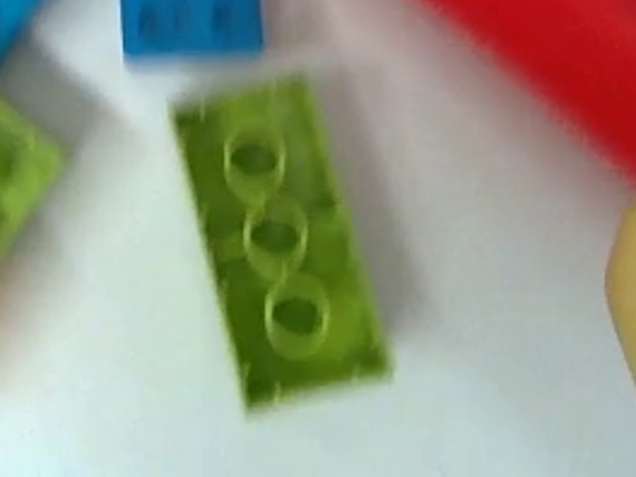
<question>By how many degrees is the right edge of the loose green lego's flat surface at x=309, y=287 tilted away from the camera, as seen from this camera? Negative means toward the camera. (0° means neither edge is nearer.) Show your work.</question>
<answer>Normal (right, down, forward): x=0.11, y=0.07, z=-0.99
Result: 6</answer>
